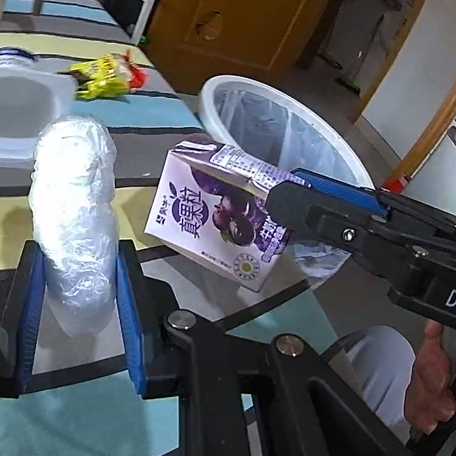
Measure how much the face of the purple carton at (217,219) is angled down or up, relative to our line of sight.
24° down
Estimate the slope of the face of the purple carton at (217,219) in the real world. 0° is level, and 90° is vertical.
79°
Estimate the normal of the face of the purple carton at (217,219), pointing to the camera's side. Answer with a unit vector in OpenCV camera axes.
(-0.21, 0.41, -0.89)
